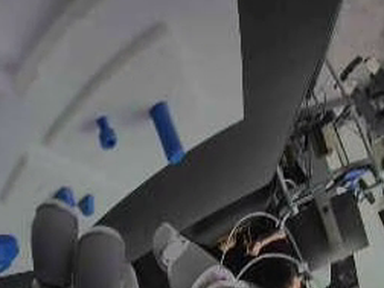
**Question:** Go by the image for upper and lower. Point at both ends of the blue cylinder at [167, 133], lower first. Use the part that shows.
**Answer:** [178, 162] and [156, 103]

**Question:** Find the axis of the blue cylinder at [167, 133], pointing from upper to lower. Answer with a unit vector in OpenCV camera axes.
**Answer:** [0.37, 0.79, -0.49]

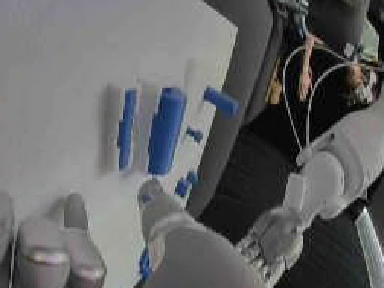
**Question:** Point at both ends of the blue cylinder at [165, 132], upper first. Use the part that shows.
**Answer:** [176, 88] and [154, 175]

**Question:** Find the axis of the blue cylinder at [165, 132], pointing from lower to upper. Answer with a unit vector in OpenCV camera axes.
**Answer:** [0.36, -0.87, -0.35]

